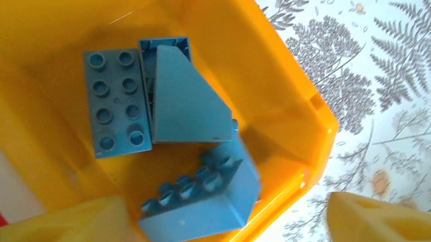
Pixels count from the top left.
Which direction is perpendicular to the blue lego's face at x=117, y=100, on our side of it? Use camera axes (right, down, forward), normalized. (0.27, -0.06, -0.96)
